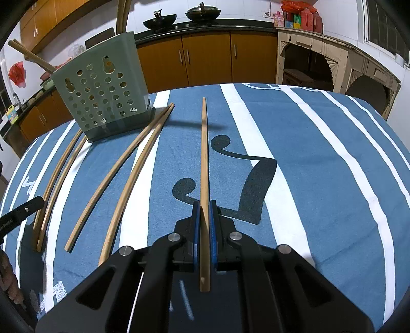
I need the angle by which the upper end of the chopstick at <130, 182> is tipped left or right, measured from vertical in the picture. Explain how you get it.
Ends: upper <173, 103>; lower <101, 266>
Result: Right by 24 degrees.
